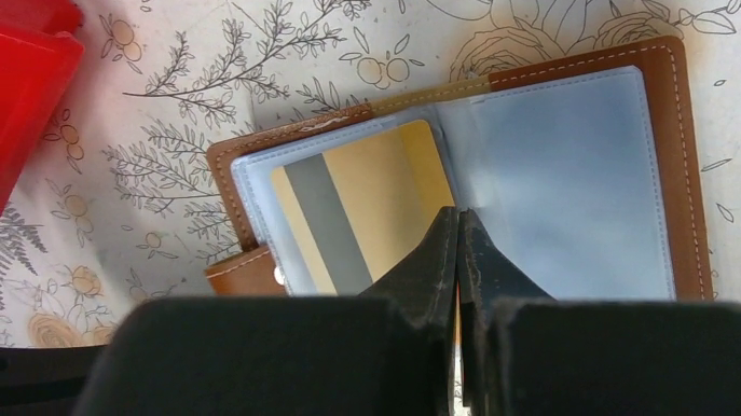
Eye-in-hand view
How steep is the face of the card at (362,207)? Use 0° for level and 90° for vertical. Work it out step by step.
Normal (right, down, forward): (-0.04, 0.36, -0.93)
Up: (-0.40, 0.40, -0.82)
Result: 22°.

